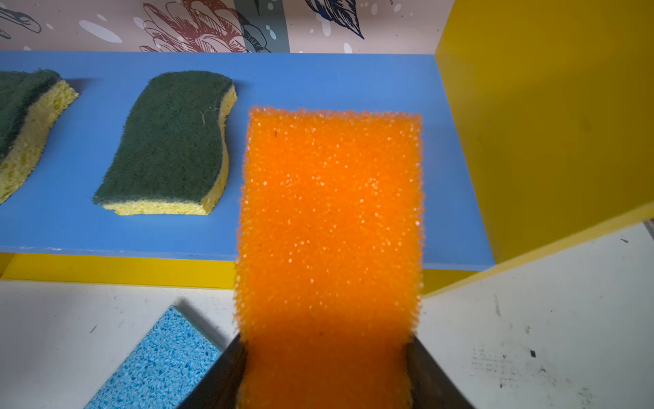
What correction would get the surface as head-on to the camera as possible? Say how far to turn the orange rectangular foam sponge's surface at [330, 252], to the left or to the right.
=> turn it 5° left
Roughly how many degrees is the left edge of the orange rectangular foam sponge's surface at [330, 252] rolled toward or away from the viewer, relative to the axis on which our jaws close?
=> 4° toward
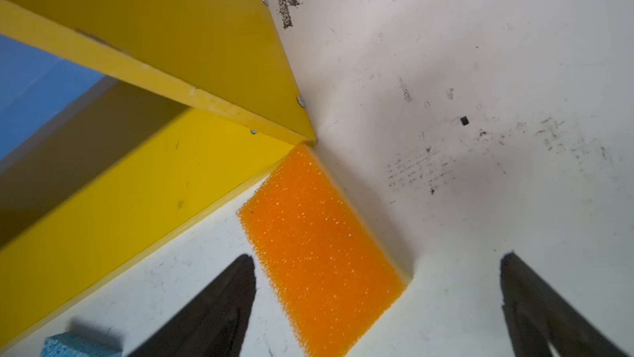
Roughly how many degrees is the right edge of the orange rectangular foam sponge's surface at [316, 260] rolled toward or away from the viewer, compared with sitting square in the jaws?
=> 21° toward
